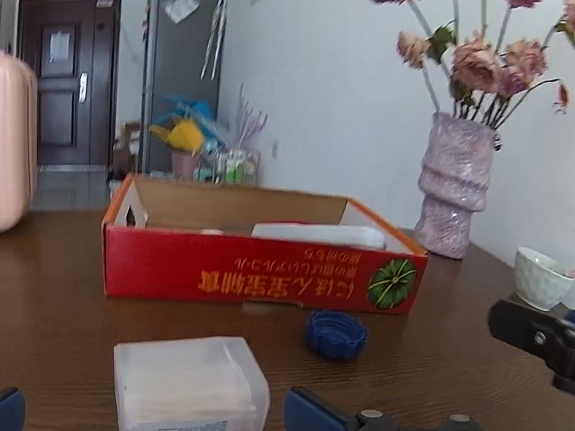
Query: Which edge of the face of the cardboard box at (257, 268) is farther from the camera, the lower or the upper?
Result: Lower
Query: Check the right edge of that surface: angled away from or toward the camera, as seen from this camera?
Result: Away
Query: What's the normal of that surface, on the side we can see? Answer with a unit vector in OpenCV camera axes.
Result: (0.25, 0.34, -0.90)
